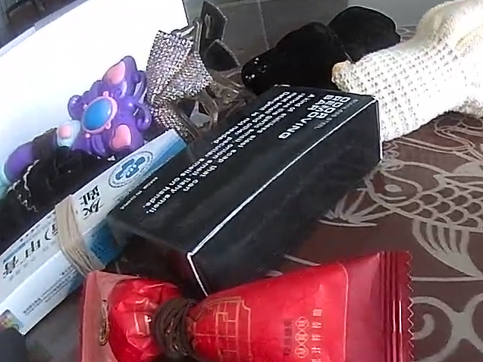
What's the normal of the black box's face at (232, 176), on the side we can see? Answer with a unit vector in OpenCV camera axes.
(-0.32, -0.80, -0.51)

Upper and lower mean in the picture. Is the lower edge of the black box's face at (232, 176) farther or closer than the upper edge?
closer

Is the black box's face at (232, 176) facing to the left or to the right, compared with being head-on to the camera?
left

